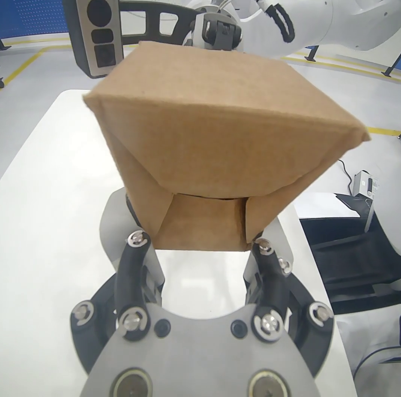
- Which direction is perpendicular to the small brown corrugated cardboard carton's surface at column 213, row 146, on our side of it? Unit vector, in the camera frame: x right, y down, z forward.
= [0.00, 0.79, -0.61]
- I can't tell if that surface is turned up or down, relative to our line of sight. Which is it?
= down
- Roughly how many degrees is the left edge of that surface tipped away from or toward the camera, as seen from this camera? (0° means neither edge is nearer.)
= 3 degrees toward the camera
